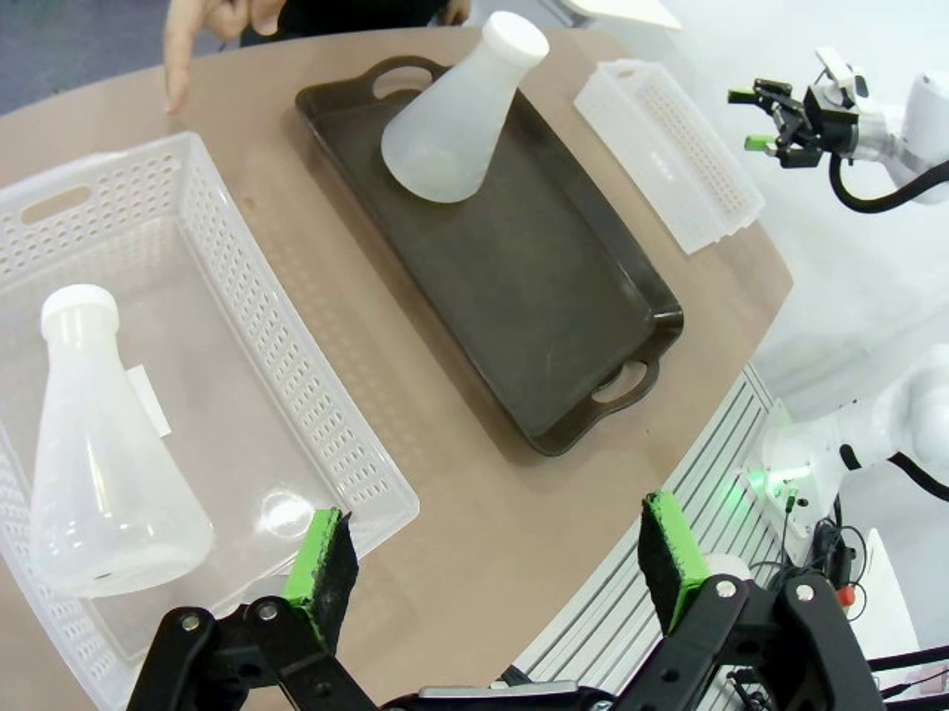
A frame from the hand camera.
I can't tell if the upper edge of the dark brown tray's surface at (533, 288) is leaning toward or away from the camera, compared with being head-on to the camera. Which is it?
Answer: away from the camera
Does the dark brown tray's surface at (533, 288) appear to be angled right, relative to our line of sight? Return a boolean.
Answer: true
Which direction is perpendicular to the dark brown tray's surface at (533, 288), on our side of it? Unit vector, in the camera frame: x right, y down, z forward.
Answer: x=0.49, y=-0.36, z=-0.80
